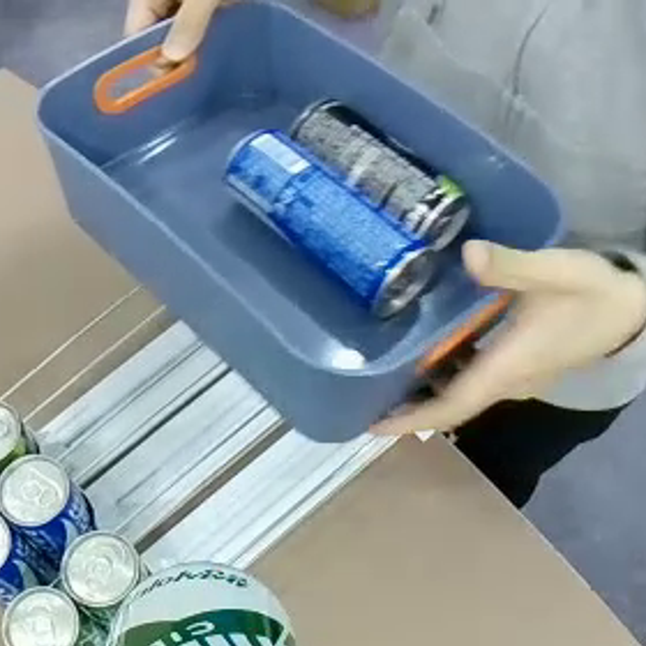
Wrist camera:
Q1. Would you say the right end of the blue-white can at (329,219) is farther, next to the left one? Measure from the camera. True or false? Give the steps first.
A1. Ends: right (418,296); left (236,146)
Axis, left to right (right, down, forward): (0.71, 0.65, -0.28)
Result: false

